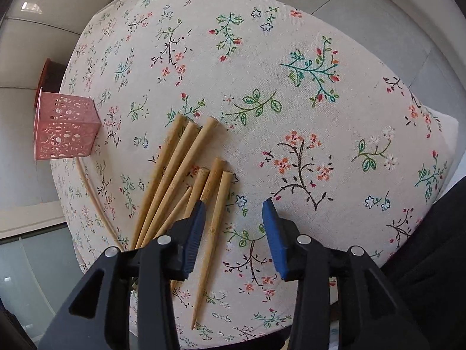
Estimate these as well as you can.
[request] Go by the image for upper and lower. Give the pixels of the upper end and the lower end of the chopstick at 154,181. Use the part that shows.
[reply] 183,115 and 132,249
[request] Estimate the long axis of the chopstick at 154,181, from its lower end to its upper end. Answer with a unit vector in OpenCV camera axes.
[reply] x=0.49, y=-0.81, z=-0.31
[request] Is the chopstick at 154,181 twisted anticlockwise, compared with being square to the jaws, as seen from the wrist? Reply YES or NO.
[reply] NO
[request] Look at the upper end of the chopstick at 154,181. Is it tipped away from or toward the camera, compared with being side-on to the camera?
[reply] Toward
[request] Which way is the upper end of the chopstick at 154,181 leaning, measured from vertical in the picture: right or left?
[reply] Right
